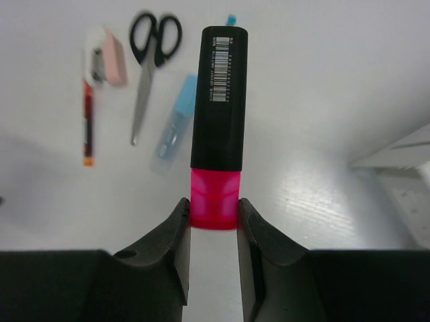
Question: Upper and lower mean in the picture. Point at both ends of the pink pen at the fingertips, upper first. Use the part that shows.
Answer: (226, 26) and (210, 229)

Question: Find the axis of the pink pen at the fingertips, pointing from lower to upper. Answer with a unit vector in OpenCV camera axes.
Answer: [0.07, -1.00, 0.04]

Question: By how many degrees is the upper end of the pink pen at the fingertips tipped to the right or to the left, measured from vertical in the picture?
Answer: 4° to the right

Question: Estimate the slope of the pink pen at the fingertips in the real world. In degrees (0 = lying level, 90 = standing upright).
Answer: 2°

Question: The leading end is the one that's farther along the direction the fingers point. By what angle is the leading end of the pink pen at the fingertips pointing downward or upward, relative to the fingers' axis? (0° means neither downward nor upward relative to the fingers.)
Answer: 40° upward

